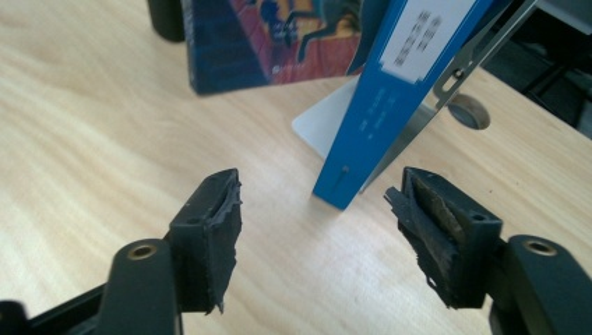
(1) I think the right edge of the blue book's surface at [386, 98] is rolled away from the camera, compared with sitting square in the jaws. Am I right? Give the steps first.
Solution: Normal (right, down, forward): x=-0.41, y=0.73, z=-0.54
Line between the fingertips: x=1.00, y=0.01, z=0.01
Result: No
